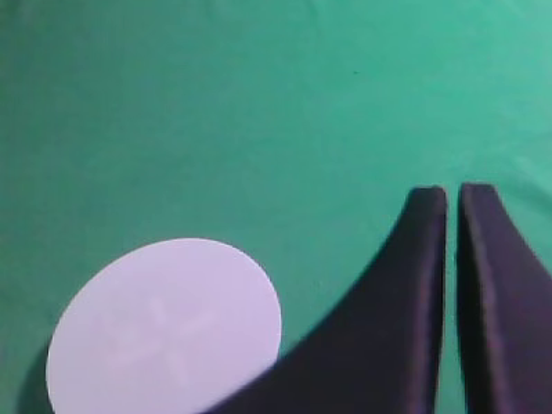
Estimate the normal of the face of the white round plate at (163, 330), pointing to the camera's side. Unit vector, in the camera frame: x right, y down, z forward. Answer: (-0.11, -0.52, -0.85)
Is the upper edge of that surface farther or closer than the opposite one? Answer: farther
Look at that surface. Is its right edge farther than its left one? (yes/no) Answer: no
